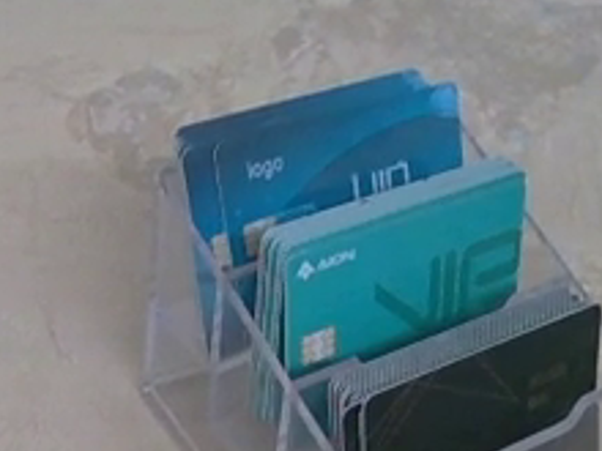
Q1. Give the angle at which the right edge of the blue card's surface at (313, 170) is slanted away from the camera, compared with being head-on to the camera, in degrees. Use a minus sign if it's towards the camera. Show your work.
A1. Normal (right, down, forward): (0.63, -0.01, -0.78)
Result: 39

